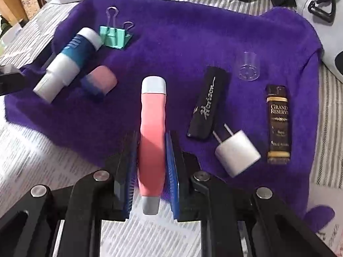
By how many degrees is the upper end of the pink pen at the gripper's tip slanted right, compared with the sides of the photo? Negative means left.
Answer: 1
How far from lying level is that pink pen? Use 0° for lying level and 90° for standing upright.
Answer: 8°
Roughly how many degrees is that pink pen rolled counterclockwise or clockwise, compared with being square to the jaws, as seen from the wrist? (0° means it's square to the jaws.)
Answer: clockwise by 2°
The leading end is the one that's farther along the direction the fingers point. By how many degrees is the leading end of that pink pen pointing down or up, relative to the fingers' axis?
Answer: up by 52°
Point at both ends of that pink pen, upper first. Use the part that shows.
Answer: (154, 76) and (150, 214)
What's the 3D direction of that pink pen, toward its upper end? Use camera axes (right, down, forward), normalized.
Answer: (0.00, -0.98, 0.20)
